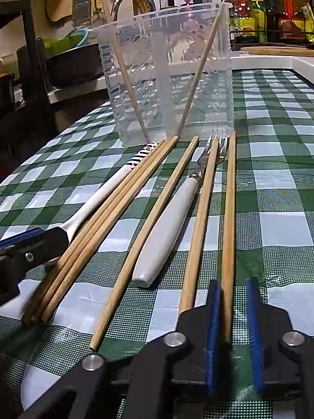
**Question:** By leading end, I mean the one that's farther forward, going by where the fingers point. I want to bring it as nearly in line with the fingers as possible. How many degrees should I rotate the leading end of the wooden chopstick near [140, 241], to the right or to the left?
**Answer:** Turn it 7 deg left

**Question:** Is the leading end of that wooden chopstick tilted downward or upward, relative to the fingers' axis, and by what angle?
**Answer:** 26 deg up

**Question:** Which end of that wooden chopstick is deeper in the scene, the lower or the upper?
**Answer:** Upper

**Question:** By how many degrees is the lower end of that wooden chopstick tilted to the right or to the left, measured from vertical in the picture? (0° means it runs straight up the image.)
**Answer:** 26 deg left

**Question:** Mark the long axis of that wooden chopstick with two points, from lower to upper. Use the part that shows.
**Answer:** [92, 349] and [198, 137]

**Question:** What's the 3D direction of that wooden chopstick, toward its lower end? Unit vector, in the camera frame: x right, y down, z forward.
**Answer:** x=-0.33, y=0.61, z=-0.72

